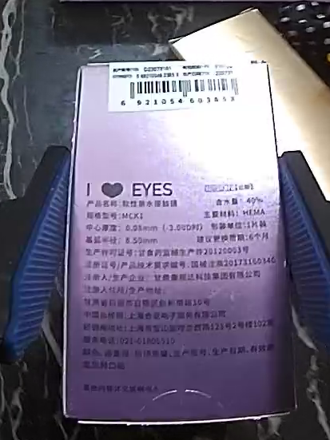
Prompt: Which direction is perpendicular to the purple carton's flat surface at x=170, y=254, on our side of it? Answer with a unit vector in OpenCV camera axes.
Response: x=0.00, y=-0.21, z=-0.98

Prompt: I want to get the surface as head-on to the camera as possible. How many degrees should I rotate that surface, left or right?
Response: turn it 1 deg left

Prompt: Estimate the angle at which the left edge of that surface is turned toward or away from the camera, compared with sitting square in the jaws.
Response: 0 deg

